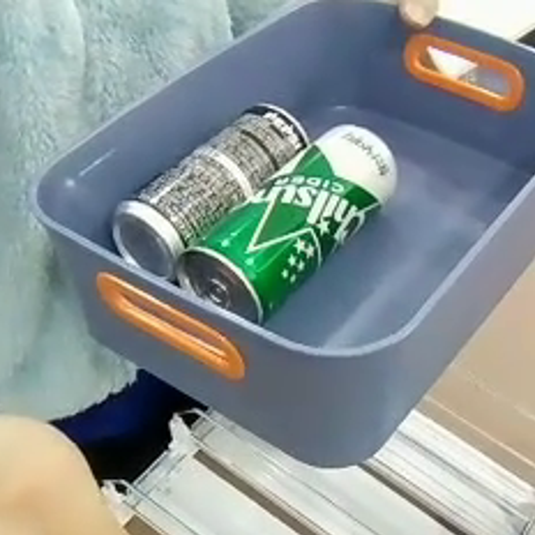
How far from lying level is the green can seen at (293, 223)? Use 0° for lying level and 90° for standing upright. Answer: 2°
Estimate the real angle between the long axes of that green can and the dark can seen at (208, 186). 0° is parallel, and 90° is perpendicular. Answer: 2°
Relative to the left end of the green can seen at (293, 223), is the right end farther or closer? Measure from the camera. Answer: Farther
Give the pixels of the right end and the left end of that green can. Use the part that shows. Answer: (382, 142) and (205, 307)
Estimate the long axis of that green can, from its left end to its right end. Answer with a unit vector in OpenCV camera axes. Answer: x=0.61, y=-0.60, z=0.52
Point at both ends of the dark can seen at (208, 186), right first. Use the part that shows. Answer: (295, 118) and (123, 257)
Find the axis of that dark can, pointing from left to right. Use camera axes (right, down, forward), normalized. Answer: x=0.61, y=-0.58, z=0.54
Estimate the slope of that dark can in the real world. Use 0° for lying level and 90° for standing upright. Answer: 0°
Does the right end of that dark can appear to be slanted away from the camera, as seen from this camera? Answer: Yes
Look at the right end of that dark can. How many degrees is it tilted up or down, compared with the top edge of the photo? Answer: 39° up
